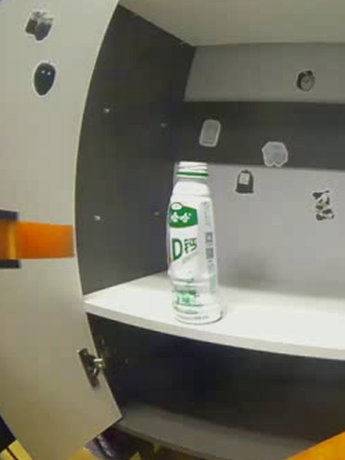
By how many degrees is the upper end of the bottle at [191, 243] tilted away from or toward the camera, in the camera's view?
5° toward the camera
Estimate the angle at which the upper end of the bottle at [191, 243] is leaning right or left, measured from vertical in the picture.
3° left
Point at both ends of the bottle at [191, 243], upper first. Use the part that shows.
[191, 162] and [199, 324]
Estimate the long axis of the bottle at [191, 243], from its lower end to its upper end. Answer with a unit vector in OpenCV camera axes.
(-0.02, -1.00, -0.05)
